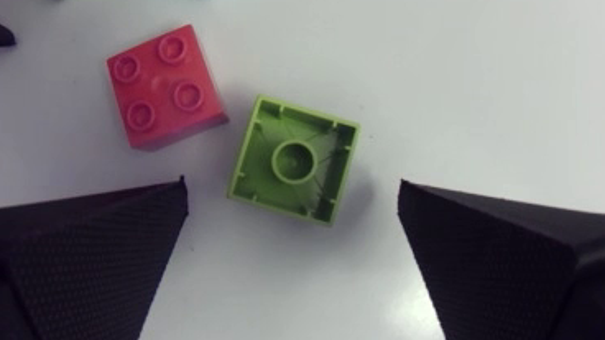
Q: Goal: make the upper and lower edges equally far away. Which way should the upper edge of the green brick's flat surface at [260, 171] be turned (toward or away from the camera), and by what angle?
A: Turn it toward the camera by 4°
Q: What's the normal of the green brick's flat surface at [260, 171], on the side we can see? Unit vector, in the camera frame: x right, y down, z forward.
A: [0.14, -0.08, -0.99]
